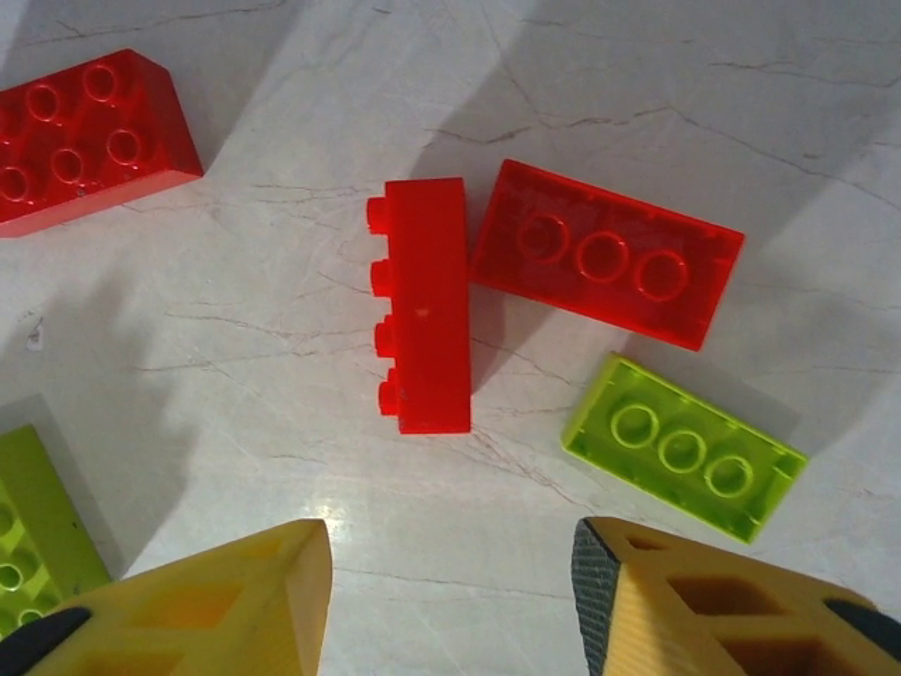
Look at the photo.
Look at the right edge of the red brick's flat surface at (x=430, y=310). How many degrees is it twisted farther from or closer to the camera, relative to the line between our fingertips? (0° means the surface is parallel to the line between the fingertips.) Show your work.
Normal (right, down, forward): x=-0.03, y=0.18, z=-0.98
Line between the fingertips: x=1.00, y=-0.01, z=0.00
Result: Closer to the camera by 2°
